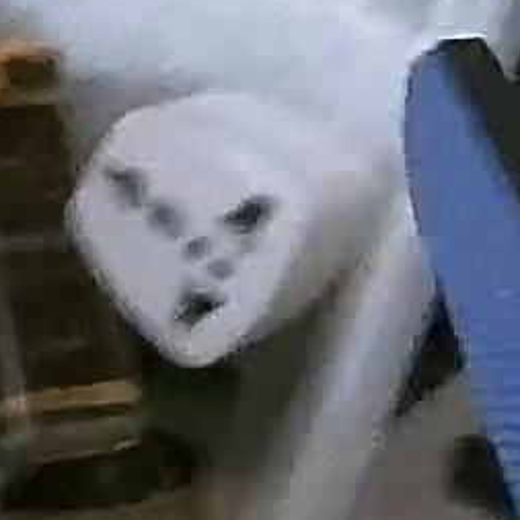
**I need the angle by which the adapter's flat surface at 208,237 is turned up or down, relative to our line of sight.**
Down by 7 deg.

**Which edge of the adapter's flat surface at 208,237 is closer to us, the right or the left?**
The right edge.

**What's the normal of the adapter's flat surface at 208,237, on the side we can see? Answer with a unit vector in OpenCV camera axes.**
[-0.44, 0.13, -0.89]

